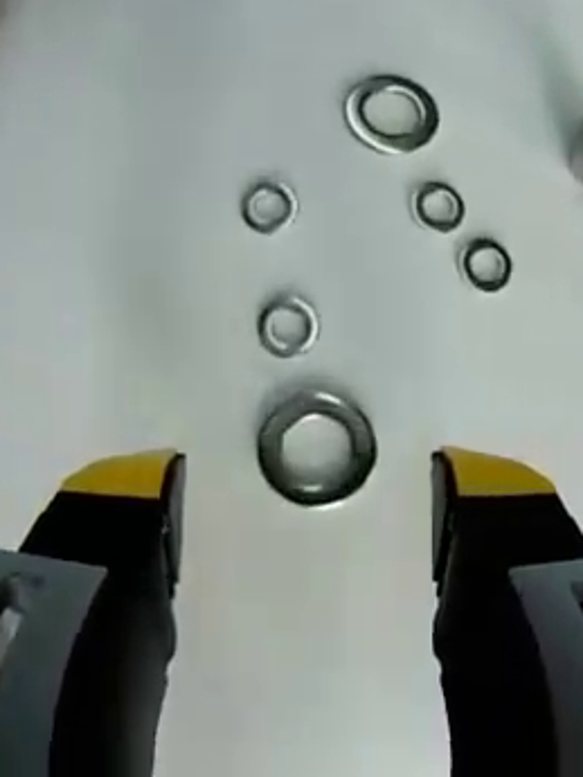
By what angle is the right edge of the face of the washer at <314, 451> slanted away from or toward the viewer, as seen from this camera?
0 degrees
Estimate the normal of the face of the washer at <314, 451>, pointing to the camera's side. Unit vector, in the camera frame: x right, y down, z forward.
[-0.05, -0.04, -1.00]
